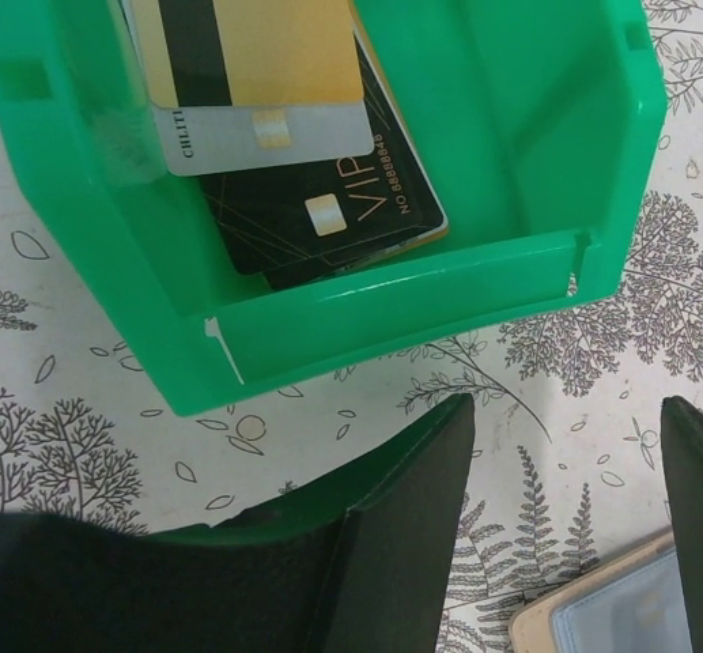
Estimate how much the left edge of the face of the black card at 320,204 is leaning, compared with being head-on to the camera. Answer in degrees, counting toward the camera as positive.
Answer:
0
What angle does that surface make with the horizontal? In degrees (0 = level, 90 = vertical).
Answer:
1°
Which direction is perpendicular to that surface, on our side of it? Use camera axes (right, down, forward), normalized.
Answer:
x=0.03, y=-0.06, z=-1.00
